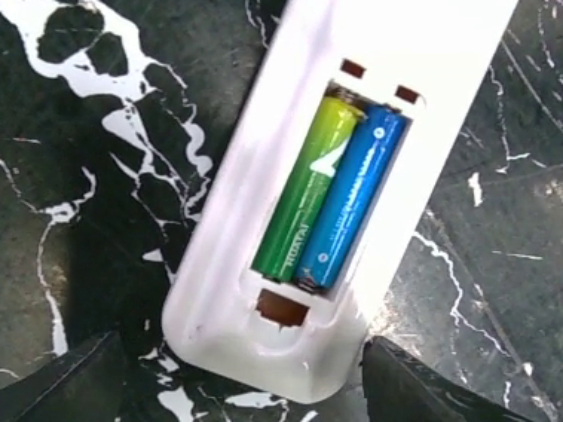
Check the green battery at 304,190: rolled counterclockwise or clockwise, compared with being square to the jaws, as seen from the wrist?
CW
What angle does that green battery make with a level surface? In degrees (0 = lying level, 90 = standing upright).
1 deg
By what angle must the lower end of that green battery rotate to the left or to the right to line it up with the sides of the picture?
turn it right by 22 deg
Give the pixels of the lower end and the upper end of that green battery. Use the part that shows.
269,278 and 341,99
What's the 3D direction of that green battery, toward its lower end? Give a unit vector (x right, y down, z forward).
[-0.37, 0.93, 0.02]
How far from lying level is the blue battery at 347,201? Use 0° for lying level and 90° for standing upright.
0 deg
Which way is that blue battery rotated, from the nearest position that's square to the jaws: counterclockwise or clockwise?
CW
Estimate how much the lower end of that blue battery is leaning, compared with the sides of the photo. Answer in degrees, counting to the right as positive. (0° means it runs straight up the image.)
-24
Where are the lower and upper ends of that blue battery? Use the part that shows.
309,290 and 388,108
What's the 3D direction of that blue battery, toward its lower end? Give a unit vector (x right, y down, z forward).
[-0.39, 0.92, 0.01]
